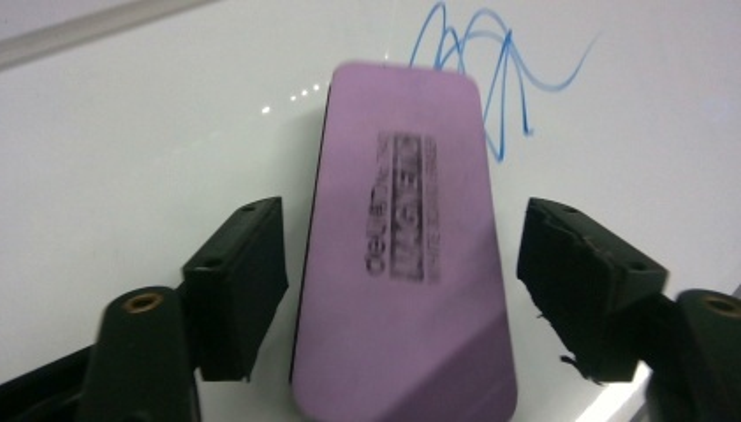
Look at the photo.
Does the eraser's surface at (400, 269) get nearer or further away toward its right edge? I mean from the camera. Further away
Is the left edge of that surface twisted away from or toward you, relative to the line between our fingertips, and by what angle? 4 deg toward
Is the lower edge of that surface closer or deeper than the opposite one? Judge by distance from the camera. Closer
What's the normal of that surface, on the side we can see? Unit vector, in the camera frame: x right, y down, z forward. (0.07, -0.41, -0.91)
